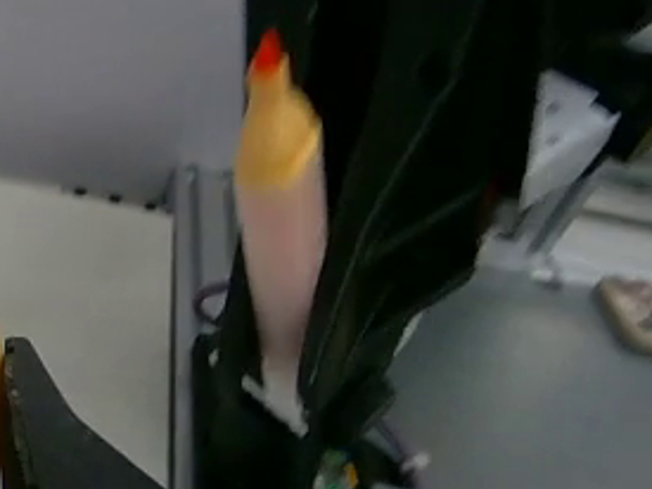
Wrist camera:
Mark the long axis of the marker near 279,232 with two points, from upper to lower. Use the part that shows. 278,31 and 279,432
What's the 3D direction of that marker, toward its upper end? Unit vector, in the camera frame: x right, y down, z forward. x=0.02, y=-0.82, z=-0.57
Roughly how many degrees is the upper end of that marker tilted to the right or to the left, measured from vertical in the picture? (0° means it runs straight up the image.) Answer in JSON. {"direction": "none", "degrees": 0}
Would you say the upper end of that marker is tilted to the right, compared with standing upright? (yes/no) No.
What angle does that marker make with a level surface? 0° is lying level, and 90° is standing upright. 71 degrees.
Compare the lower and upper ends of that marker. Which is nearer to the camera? Upper.
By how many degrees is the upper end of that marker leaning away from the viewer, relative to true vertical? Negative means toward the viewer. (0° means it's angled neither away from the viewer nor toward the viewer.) -2
